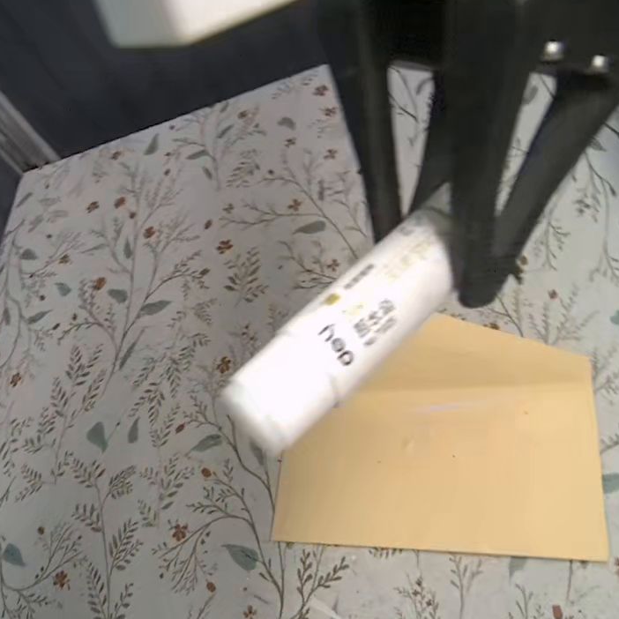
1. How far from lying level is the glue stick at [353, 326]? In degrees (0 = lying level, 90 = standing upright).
11°.
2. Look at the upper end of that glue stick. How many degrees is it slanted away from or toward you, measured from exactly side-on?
24° away from me.
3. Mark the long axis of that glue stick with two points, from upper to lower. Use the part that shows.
[466, 214] and [247, 433]
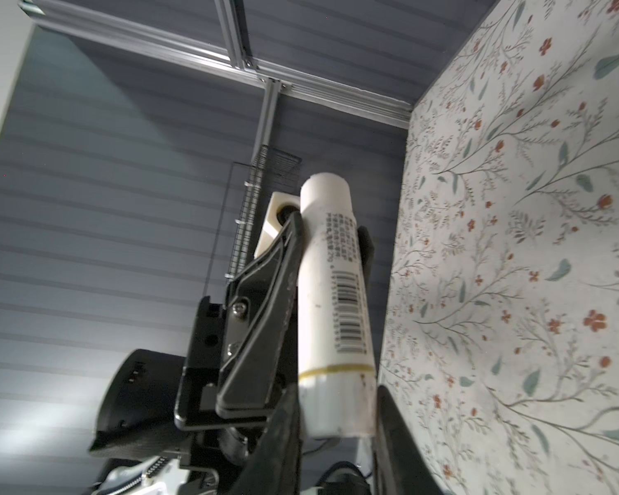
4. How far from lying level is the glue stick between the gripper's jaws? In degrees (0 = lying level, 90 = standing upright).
8°.
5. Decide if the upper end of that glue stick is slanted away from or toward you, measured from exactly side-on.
Away from me.
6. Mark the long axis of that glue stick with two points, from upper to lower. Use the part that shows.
[323, 173] and [343, 440]
